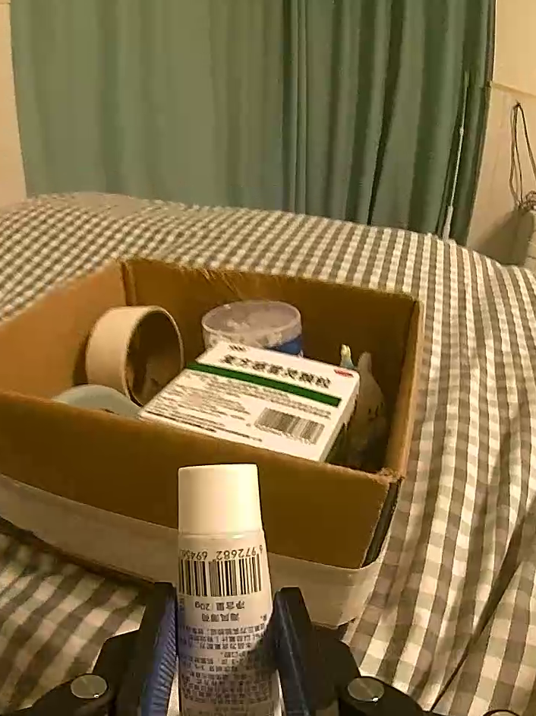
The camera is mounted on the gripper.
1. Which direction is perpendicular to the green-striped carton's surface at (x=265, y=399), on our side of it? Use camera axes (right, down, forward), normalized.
(0.05, -0.88, -0.47)
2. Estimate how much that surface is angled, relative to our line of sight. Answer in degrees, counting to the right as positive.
5
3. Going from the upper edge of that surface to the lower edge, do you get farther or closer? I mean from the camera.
Closer
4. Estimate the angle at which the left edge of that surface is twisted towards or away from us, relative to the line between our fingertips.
0 degrees
